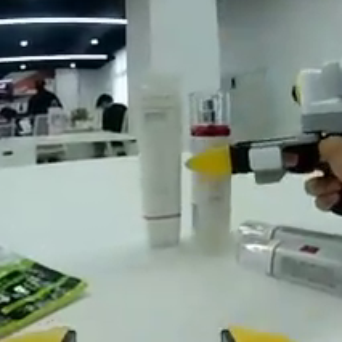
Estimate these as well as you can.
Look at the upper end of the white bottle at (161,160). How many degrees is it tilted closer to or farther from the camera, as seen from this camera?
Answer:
Closer to the camera by 7 deg.
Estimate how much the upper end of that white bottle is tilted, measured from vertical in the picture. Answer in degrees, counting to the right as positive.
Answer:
-1
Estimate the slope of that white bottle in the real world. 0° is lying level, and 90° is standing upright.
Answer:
89 deg.
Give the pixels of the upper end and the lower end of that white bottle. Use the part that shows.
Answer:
(158,74) and (163,246)
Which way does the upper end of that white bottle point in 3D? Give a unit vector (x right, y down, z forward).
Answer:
(-0.02, -0.99, -0.14)
